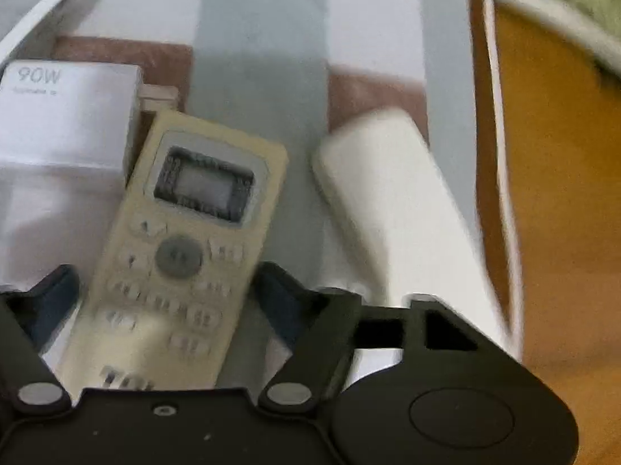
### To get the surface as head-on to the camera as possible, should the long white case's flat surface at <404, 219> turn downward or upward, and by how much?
Turn it downward by 10 degrees

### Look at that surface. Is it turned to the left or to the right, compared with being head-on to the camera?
To the right

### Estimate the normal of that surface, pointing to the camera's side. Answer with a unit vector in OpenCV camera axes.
x=0.29, y=-0.12, z=-0.95

